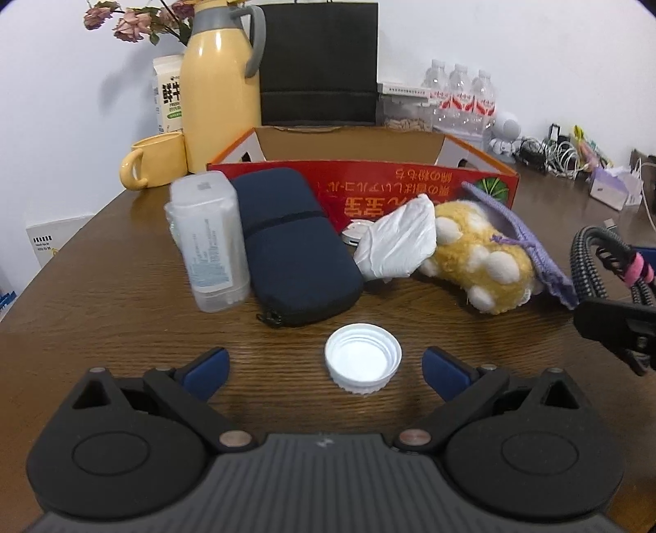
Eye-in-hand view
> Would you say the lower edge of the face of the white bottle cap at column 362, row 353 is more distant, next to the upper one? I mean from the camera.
No
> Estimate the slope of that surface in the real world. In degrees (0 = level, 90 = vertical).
9°
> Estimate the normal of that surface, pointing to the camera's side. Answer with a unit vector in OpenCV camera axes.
x=0.06, y=-0.73, z=-0.68
